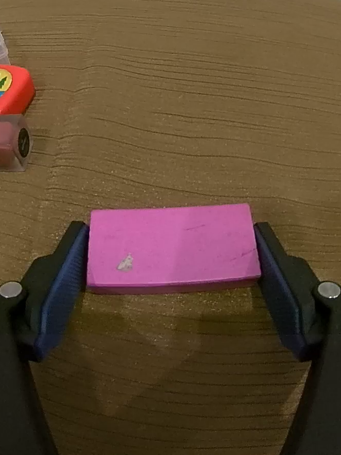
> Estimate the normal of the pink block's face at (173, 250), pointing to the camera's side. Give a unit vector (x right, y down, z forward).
[0.00, -0.34, -0.94]
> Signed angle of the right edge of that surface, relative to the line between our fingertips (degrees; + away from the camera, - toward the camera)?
-1
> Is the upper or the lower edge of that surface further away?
upper
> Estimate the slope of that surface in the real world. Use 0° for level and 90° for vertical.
3°
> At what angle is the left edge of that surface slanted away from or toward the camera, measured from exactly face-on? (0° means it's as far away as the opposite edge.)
0°
